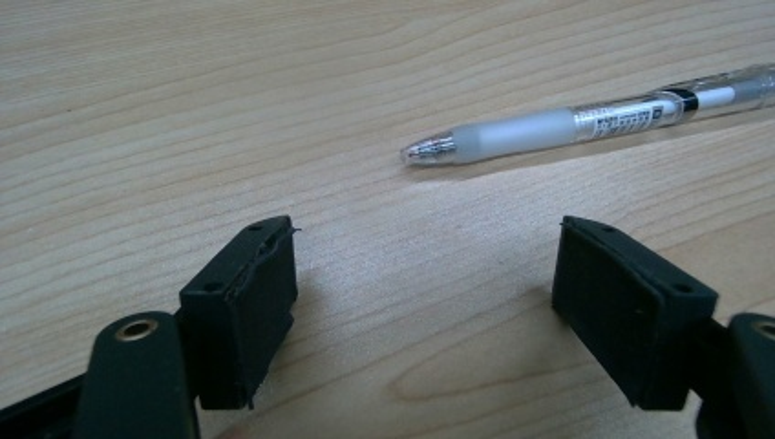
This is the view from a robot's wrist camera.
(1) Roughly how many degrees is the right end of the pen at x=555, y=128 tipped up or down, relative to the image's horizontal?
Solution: up by 11°
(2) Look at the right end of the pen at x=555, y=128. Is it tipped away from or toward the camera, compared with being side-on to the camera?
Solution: away from the camera
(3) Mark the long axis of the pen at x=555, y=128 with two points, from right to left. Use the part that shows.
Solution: x=774, y=85 and x=401, y=157
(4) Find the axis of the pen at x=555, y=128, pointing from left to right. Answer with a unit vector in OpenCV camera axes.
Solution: (0.97, -0.20, 0.09)
